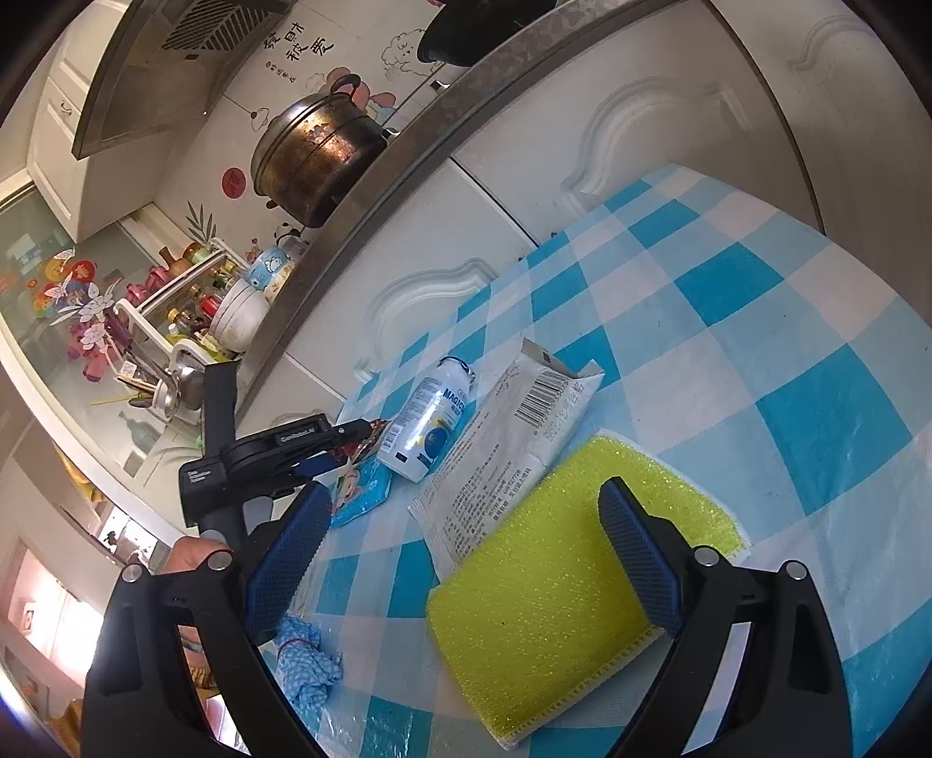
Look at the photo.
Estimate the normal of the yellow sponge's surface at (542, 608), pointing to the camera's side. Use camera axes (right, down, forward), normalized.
[-0.68, -0.59, -0.44]
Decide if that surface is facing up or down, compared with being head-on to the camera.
up
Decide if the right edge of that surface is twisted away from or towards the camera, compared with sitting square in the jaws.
towards
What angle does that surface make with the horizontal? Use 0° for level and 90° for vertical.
1 degree
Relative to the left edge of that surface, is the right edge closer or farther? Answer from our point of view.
closer
